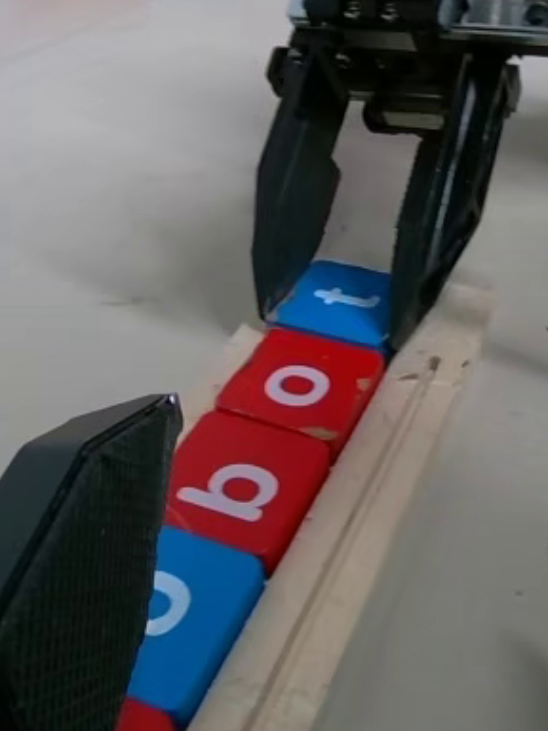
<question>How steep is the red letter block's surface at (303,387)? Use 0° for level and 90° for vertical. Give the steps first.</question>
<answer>Normal (right, down, forward): x=-0.04, y=-0.74, z=-0.67
Up: x=-0.08, y=-0.75, z=-0.66
Result: 2°</answer>
